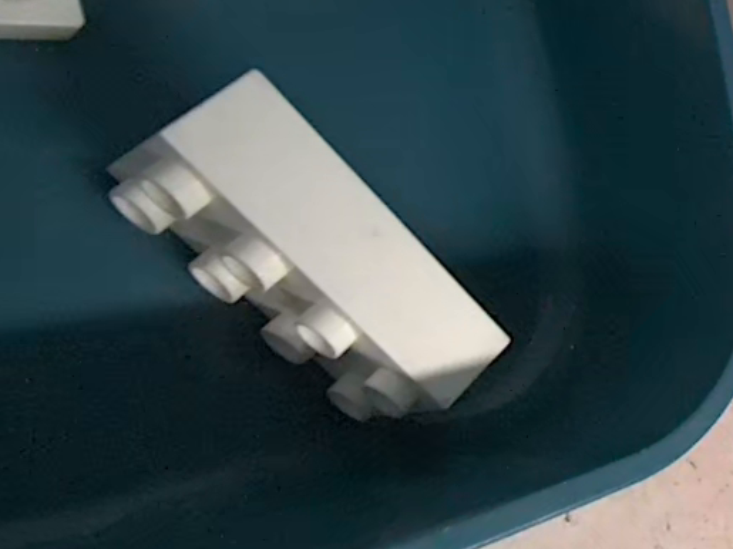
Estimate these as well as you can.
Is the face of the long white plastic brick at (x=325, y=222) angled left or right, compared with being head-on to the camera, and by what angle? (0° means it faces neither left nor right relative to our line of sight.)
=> 16 degrees right.
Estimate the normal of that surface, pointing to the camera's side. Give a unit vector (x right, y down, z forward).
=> x=0.31, y=-0.09, z=-0.95
